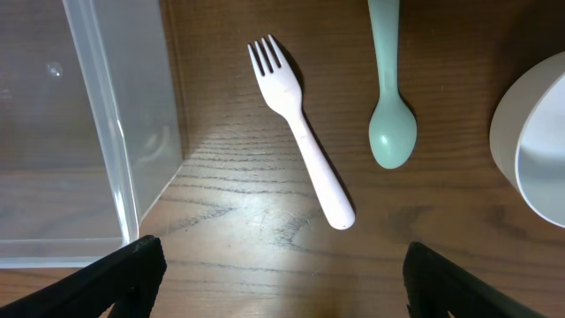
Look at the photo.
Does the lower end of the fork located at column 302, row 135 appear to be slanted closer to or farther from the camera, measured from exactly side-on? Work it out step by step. Ends: lower column 346, row 228; upper column 258, row 39
Axis, upper to lower (right, down, forward): (0.43, 0.84, 0.33)
Result: farther from the camera
